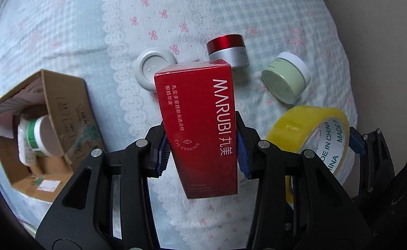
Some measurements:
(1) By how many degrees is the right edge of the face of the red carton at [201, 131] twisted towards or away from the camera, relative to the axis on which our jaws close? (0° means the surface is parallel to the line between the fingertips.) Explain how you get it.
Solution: Normal (right, down, forward): (0.01, 0.44, -0.90)
Line between the fingertips: (1.00, 0.00, 0.01)
Result: 0°
